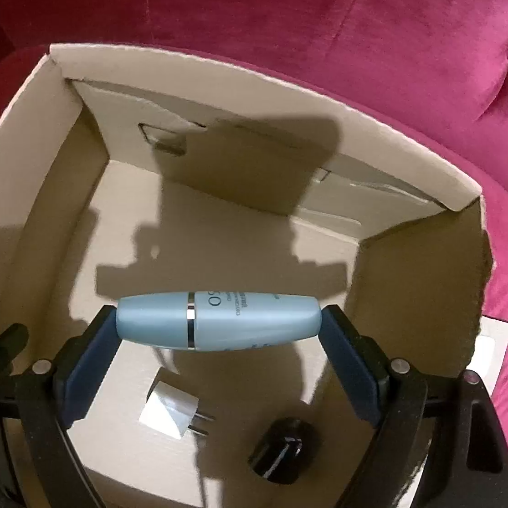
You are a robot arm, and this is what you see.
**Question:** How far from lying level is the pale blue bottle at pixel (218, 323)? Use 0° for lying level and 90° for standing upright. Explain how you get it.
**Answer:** Ends: right (321, 318); left (114, 319)
Axis, left to right (right, down, forward): [0.98, 0.01, 0.19]
Up: [0.15, -0.16, -0.98]
Result: 3 degrees.

